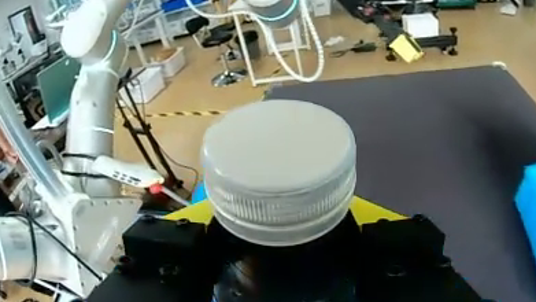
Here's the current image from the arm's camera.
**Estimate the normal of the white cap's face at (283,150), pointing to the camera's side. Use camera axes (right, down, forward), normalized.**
x=-0.06, y=-0.68, z=-0.73

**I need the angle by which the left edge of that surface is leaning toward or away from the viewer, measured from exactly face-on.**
2 deg away from the viewer

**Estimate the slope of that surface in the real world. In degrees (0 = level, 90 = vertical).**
11 deg

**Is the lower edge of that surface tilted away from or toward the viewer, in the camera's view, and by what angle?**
43 deg toward the viewer

